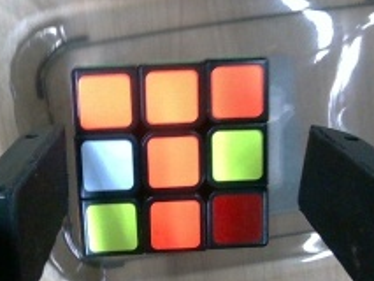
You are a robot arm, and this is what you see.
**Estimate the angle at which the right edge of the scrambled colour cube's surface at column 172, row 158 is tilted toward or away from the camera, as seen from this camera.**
4 degrees away from the camera

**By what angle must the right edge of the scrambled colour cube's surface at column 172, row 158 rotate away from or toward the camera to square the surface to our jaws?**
0 degrees

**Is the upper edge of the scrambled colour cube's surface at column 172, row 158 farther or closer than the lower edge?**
closer

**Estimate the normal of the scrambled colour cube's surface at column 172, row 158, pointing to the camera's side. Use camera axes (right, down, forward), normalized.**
x=0.11, y=0.15, z=-0.98

